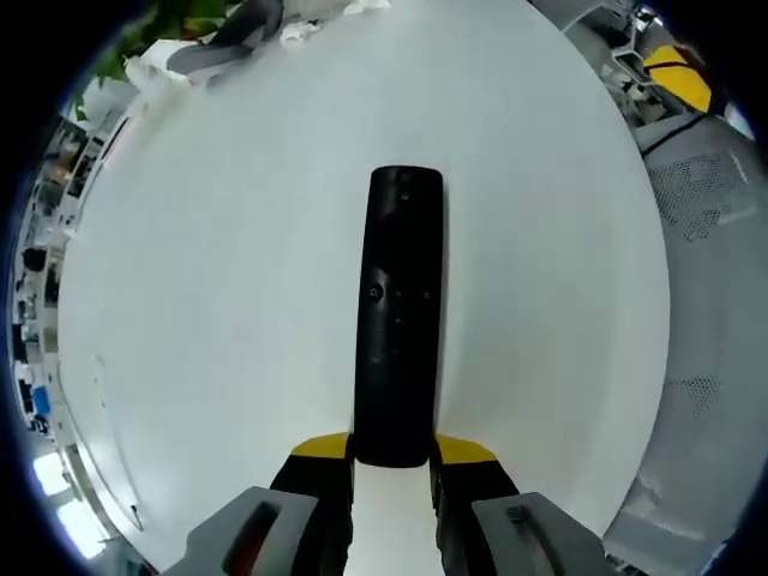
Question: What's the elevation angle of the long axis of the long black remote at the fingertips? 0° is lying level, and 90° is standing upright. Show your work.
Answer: Ends: upper 406,166; lower 392,467
Axis, lower to upper (right, down, forward): [0.05, -0.99, 0.11]
Up: [-0.11, -0.12, -0.99]
Result: 0°

